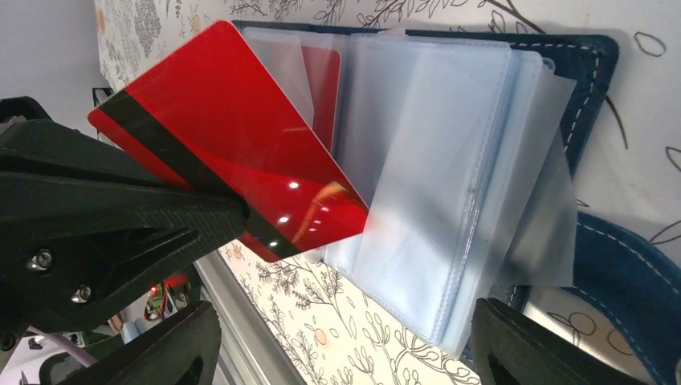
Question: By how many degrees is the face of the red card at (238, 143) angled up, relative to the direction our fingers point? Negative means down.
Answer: -17

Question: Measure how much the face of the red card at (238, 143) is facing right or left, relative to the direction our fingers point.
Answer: 2° right

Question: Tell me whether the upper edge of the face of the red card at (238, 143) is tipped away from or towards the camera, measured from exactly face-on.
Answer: Towards the camera

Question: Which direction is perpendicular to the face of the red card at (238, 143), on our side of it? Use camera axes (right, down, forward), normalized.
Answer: [0.01, 0.67, -0.74]

